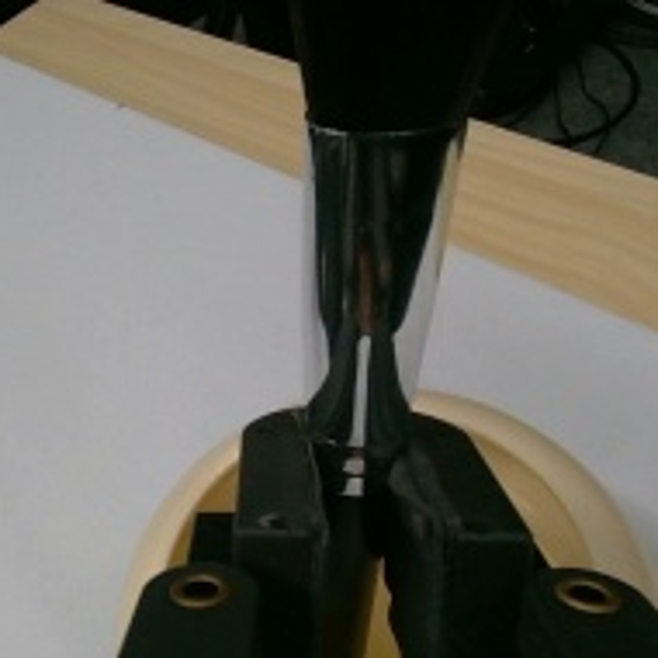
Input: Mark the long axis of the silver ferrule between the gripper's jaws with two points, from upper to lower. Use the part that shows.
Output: (387, 122) and (350, 493)
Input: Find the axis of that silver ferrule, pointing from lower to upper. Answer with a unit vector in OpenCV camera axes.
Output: (0.05, -0.85, -0.52)
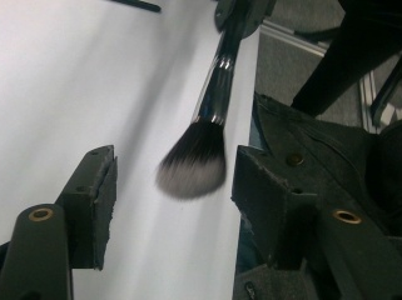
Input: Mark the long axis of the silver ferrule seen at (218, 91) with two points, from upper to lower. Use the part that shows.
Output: (227, 55) and (209, 125)
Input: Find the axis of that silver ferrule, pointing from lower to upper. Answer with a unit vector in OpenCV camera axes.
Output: (0.22, -0.87, 0.45)
